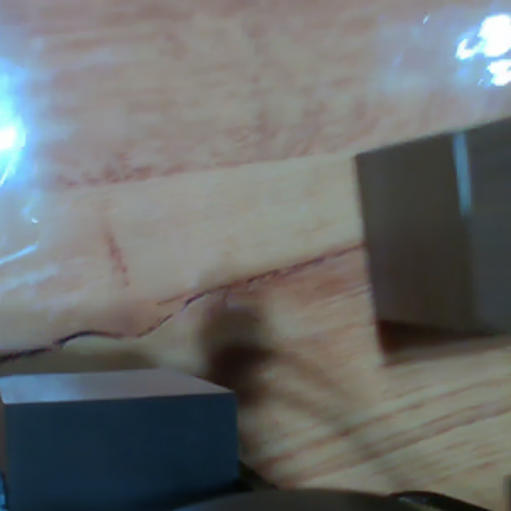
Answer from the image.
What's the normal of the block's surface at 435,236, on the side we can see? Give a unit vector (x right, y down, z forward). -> [-0.92, 0.16, -0.37]
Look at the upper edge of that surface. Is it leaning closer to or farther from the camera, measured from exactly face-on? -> Closer to the camera
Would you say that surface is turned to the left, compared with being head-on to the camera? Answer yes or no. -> Yes
